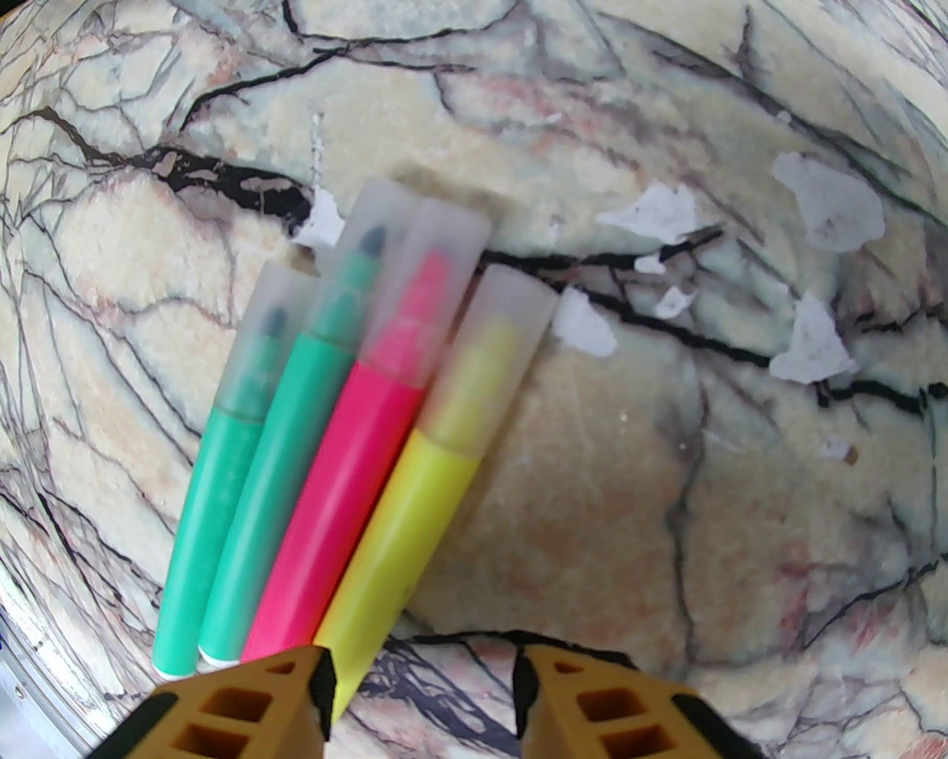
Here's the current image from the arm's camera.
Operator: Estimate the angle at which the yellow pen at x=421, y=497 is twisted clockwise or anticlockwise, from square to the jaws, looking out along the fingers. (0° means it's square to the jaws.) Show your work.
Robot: Ends: upper x=525, y=274; lower x=313, y=710
Axis, lower to upper (right, down, forward): x=0.42, y=-0.91, z=-0.04
Fingers: x=-0.08, y=-0.45, z=0.89
Result: clockwise by 27 degrees
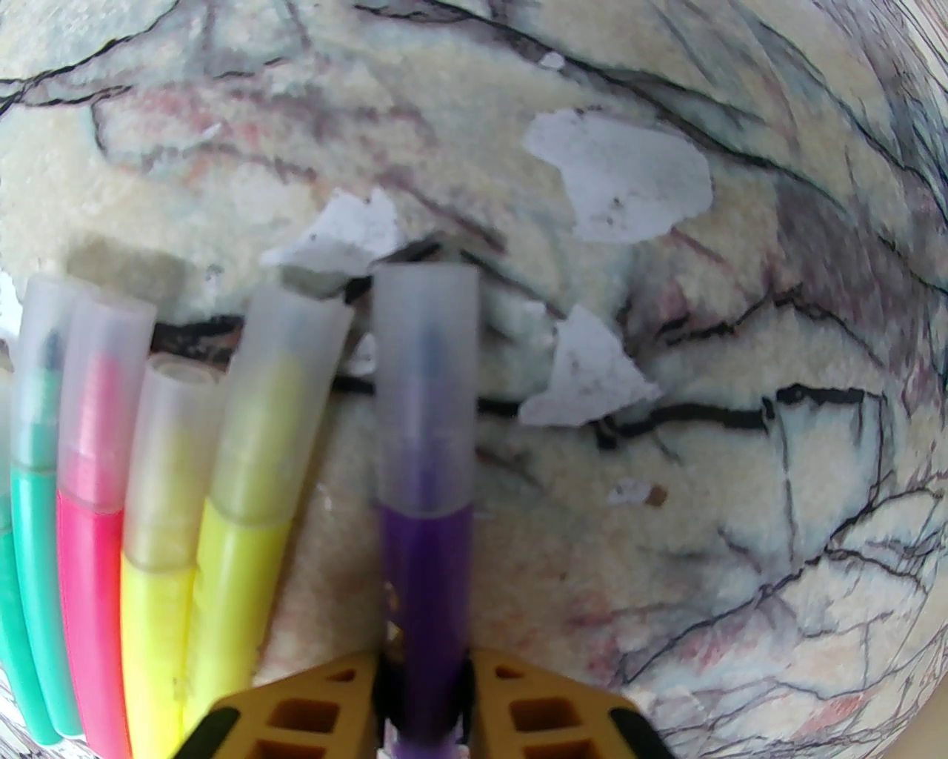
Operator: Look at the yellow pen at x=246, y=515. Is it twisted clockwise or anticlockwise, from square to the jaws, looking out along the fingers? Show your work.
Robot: Ends: upper x=307, y=289; lower x=213, y=736
Axis, lower to upper (right, down, forward): x=0.31, y=-0.95, z=-0.05
Fingers: x=-0.08, y=-0.45, z=0.89
Result: clockwise
